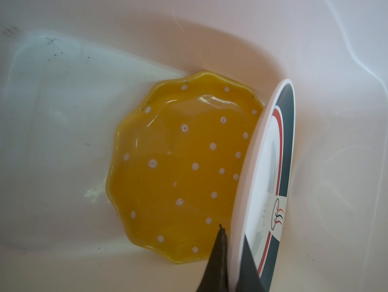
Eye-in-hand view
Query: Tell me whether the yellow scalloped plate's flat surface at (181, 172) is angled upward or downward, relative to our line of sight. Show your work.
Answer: Normal (right, down, forward): [0.20, 0.10, -0.97]
Result: down
